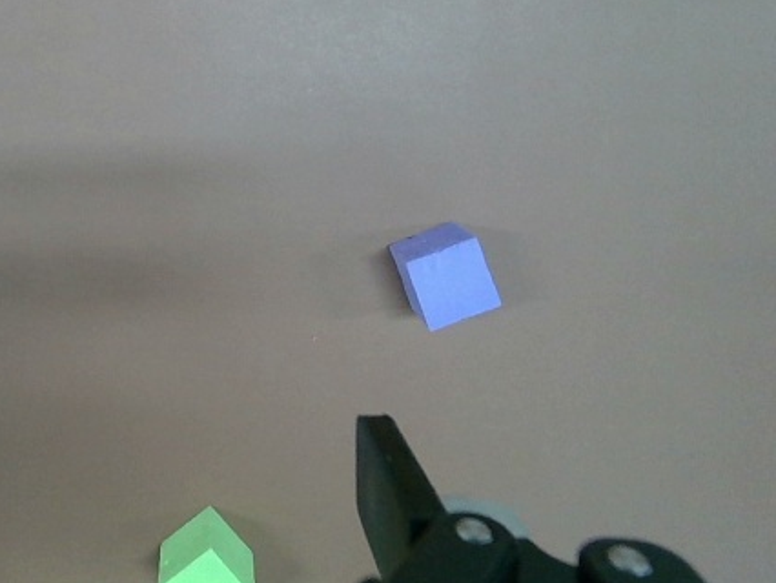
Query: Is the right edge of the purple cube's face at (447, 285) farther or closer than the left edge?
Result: farther
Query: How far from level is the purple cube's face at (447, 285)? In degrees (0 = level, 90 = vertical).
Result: 1°
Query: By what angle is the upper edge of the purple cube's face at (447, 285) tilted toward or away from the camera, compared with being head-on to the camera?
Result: toward by 16°
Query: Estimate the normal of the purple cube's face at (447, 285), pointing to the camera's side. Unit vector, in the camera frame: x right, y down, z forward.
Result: (0.20, 0.28, -0.94)
